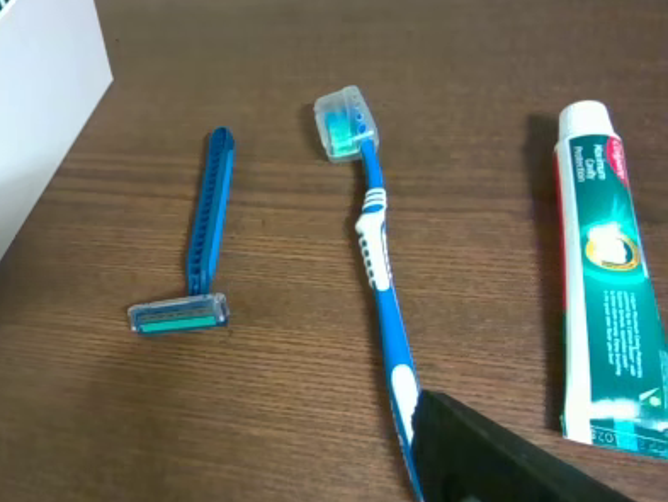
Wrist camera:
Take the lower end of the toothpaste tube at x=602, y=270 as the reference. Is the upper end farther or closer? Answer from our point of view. Farther.
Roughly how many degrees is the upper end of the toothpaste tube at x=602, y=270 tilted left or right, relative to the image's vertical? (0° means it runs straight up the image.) Left by 7°.
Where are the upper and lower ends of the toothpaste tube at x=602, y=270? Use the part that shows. x=582, y=101 and x=624, y=451
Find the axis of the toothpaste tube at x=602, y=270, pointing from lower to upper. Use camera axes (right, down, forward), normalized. [0.14, -0.84, 0.53]
